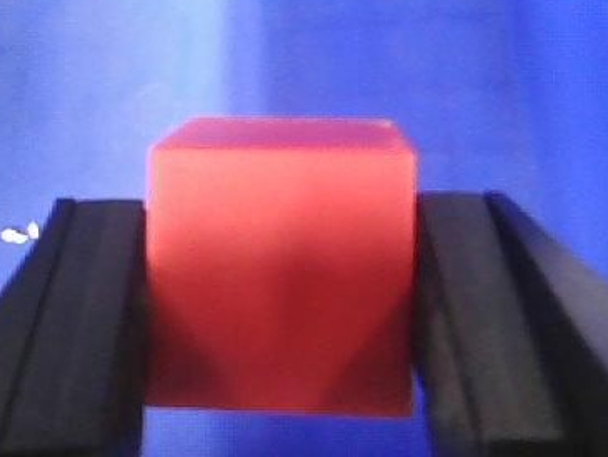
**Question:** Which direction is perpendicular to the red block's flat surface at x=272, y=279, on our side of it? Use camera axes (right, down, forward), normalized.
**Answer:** [0.05, 0.37, -0.93]

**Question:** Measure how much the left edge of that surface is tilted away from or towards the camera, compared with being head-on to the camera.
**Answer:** 1 deg towards.

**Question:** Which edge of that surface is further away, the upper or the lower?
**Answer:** Lower.

